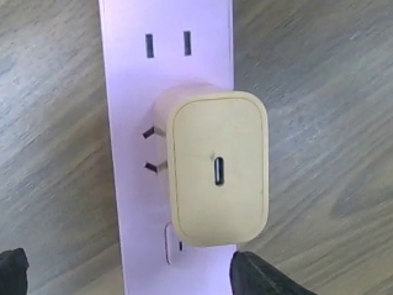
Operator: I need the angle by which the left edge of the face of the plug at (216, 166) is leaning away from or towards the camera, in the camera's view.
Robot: towards by 12 degrees
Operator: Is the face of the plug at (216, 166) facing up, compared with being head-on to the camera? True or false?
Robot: false
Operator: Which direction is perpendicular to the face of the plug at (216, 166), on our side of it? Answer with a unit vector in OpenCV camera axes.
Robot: x=0.16, y=0.15, z=-0.98
